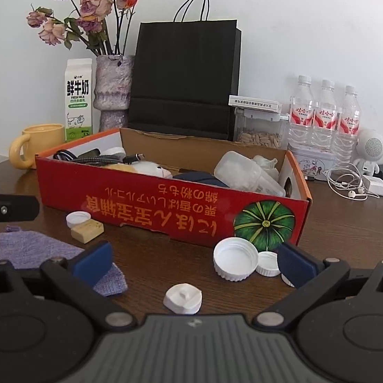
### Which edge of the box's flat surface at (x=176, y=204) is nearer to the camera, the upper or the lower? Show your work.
Normal (right, down, forward): (-0.26, 0.39, -0.88)
Result: upper

